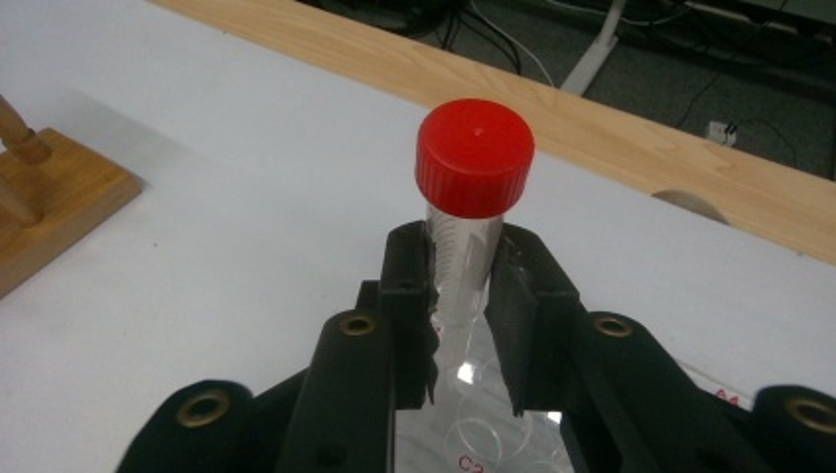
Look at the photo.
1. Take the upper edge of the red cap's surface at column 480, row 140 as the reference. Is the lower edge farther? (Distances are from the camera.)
No.
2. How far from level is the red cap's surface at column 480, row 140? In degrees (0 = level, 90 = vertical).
3 degrees.
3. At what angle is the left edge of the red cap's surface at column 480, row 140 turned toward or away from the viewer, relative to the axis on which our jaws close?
1 degree toward.
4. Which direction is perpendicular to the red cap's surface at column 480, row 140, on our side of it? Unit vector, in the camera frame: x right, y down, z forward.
x=0.03, y=-0.54, z=-0.84
